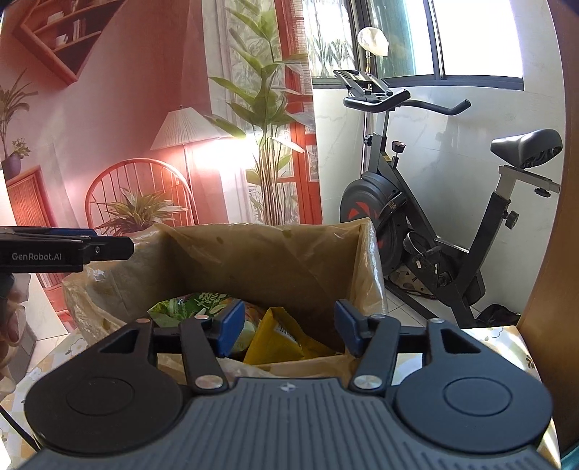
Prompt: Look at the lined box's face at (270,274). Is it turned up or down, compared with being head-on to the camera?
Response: down

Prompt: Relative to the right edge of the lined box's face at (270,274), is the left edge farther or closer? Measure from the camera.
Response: farther

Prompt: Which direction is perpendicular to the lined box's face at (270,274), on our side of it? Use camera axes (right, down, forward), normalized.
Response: [-0.27, 0.29, -0.92]

